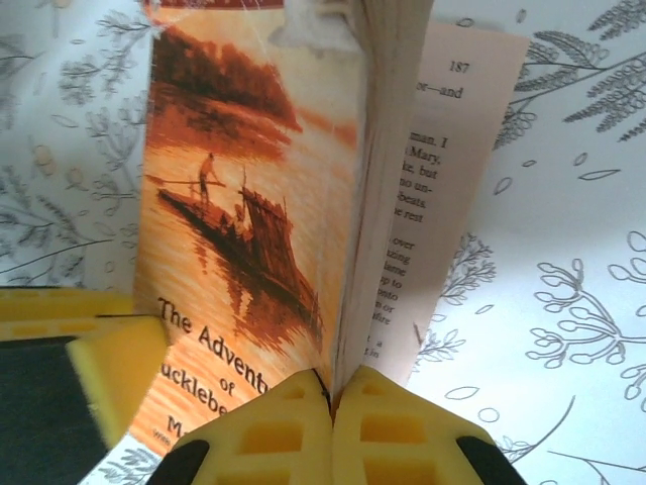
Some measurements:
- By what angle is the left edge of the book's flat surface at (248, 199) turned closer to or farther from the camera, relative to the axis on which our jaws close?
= farther from the camera by 33°
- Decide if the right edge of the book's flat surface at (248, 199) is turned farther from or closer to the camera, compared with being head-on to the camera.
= closer to the camera
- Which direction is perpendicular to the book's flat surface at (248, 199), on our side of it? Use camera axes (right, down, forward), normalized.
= x=-0.55, y=0.17, z=-0.82
